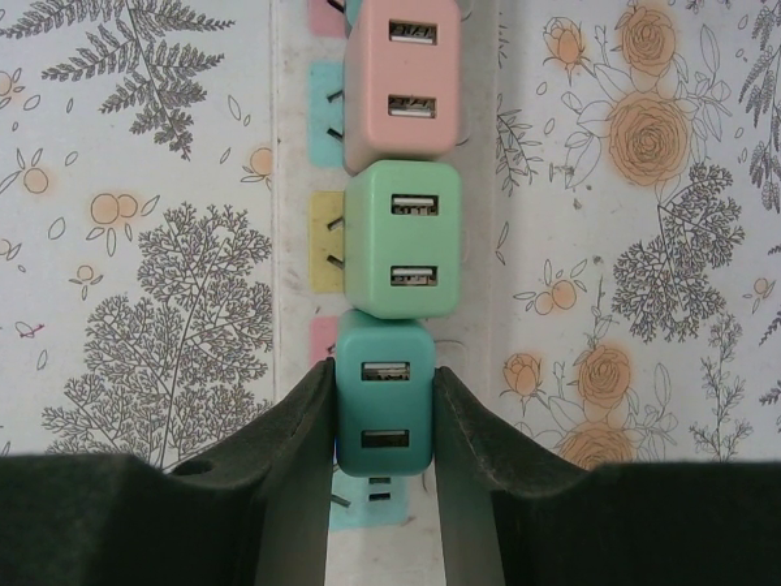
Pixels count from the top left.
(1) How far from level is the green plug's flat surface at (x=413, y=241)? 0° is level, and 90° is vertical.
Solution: 1°
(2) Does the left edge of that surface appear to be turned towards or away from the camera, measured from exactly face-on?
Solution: Towards
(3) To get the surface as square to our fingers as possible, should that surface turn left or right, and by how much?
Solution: Turn it left by 14°
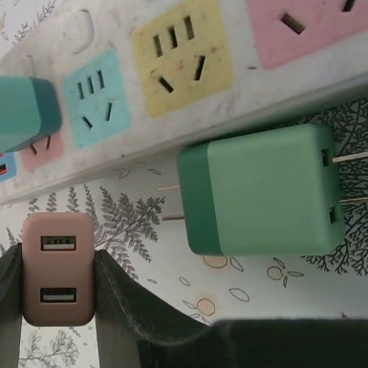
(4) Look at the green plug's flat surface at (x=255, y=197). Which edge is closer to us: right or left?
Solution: Right
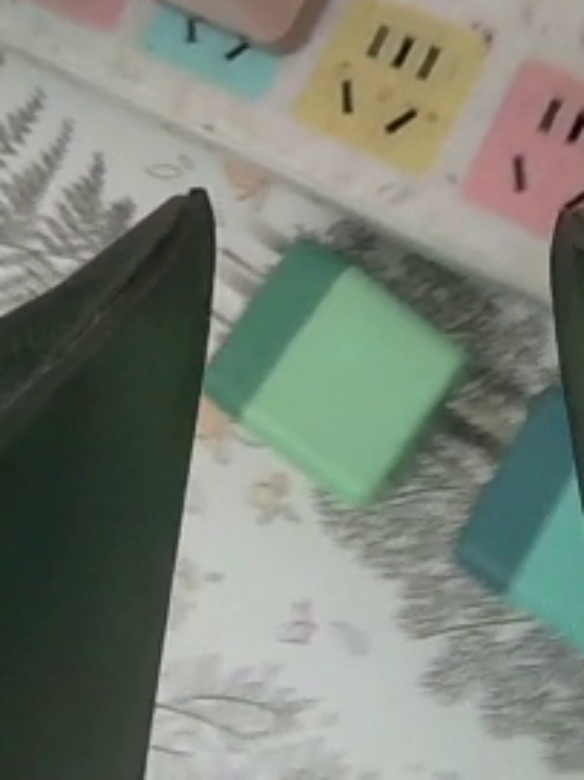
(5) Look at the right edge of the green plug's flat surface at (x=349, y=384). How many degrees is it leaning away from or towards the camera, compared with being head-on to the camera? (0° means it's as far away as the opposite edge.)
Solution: Towards by 11°
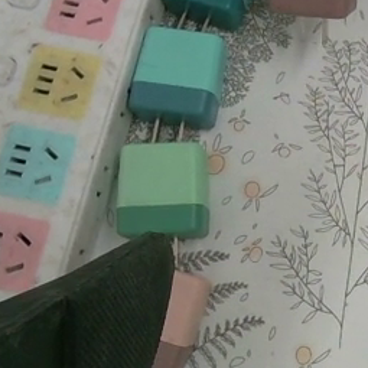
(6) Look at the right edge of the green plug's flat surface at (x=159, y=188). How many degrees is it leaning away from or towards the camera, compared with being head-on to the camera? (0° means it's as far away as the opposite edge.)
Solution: Towards by 14°
